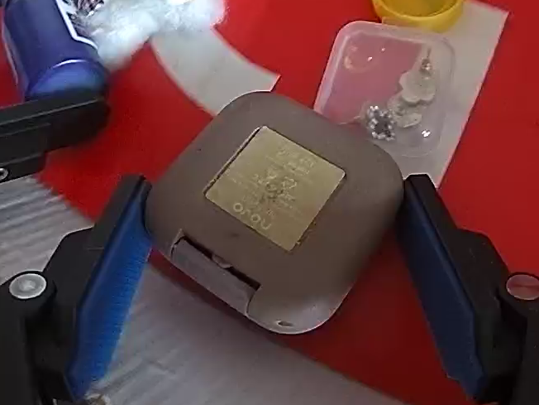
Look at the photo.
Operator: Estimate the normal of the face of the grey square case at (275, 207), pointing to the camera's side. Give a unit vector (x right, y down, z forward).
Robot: [-0.05, -0.38, -0.92]
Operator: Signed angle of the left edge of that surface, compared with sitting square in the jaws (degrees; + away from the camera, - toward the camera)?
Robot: 3
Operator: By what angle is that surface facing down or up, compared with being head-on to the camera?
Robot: 22 degrees up
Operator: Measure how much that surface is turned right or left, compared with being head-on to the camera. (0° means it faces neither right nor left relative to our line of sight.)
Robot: 2 degrees left
